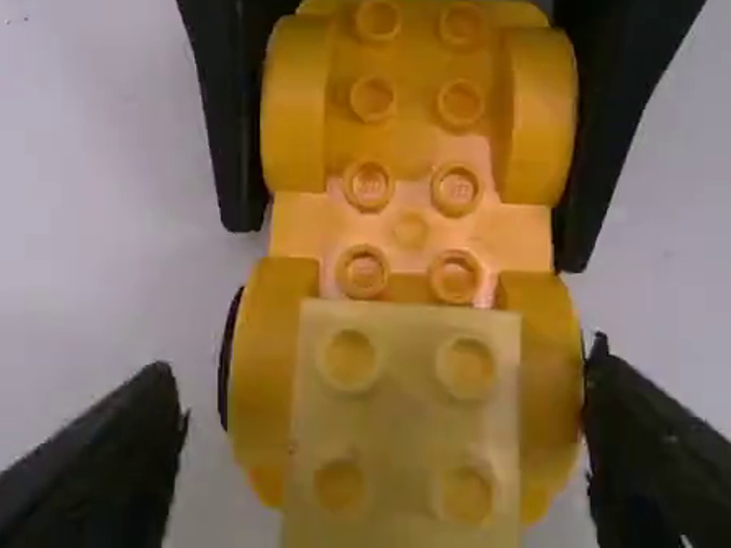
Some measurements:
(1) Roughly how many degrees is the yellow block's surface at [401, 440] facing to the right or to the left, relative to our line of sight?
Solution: To the left by 4°.
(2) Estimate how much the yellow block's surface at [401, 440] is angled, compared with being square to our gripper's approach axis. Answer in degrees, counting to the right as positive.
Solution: -7
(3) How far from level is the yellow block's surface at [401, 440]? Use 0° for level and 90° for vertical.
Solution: 6°.
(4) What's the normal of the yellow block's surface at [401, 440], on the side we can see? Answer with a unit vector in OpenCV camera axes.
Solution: [-0.12, -0.04, -0.99]
